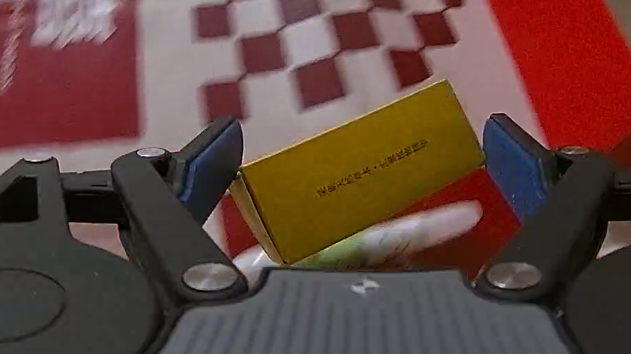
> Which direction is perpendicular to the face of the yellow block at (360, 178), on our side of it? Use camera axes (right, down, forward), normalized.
x=0.16, y=-0.12, z=-0.98
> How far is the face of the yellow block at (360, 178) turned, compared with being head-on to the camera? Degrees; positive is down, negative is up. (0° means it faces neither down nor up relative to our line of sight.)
-7
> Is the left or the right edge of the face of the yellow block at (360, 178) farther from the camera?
right
